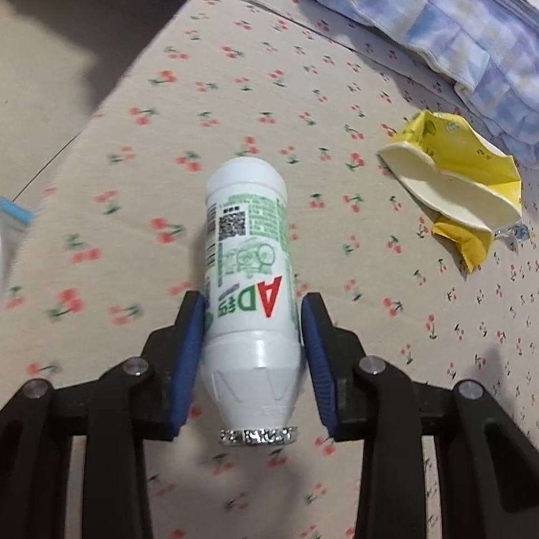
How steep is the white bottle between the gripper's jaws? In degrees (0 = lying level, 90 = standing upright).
11°.

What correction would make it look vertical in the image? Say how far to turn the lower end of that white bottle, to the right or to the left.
Turn it 2° left.

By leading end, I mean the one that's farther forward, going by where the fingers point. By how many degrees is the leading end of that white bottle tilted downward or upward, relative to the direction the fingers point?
40° up.

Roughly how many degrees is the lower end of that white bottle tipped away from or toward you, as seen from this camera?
25° toward.

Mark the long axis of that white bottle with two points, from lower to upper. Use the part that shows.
(256, 446) and (244, 157)

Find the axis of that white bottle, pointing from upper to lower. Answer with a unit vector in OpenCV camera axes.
[0.06, 0.90, -0.43]

